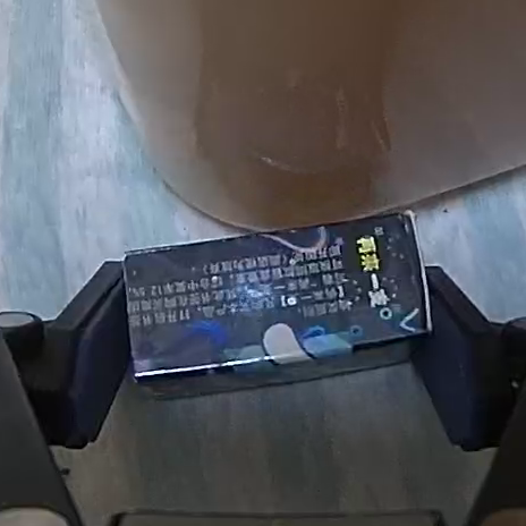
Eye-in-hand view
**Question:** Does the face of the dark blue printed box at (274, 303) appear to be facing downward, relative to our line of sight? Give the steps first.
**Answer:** Normal (right, down, forward): (-0.12, -0.30, -0.95)
Result: No.

